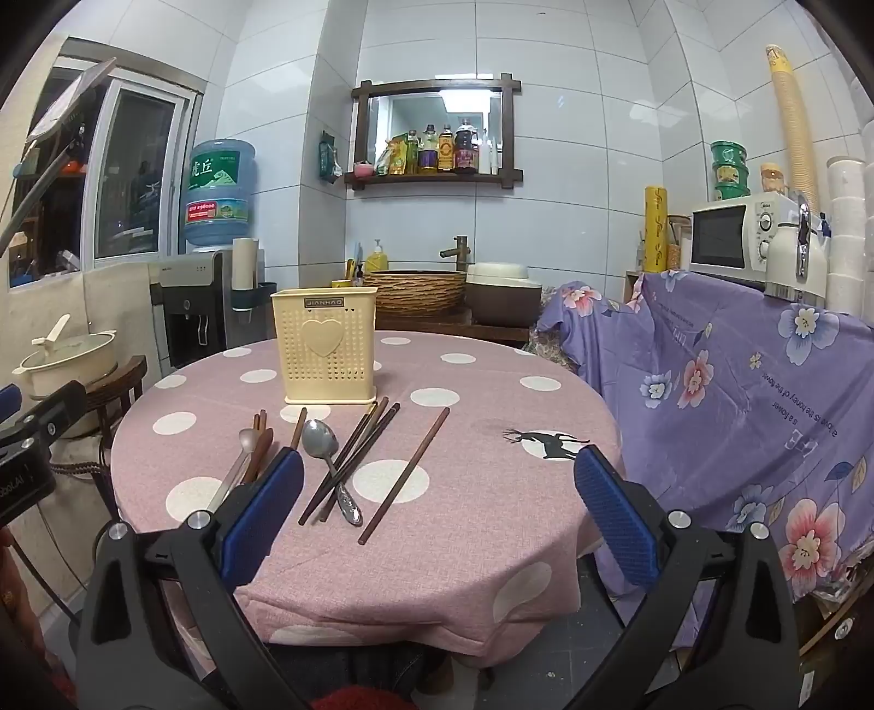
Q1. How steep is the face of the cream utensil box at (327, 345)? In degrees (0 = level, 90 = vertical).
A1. 88 deg.

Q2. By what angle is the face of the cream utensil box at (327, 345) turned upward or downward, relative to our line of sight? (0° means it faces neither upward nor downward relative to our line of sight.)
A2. Downward by 18 deg.

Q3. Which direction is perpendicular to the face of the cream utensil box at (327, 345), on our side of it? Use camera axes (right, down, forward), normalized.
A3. [0.14, 0.33, -0.93]

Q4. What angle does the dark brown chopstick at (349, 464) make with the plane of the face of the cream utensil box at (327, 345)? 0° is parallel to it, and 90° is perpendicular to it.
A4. 68 deg.

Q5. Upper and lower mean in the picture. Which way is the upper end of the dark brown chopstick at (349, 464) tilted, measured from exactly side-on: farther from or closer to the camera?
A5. Farther from the camera.

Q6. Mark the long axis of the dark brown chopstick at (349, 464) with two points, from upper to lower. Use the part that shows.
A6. (400, 405) and (298, 523)

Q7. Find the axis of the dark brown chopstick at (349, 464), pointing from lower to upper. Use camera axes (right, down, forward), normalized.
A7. [0.24, -0.26, 0.94]

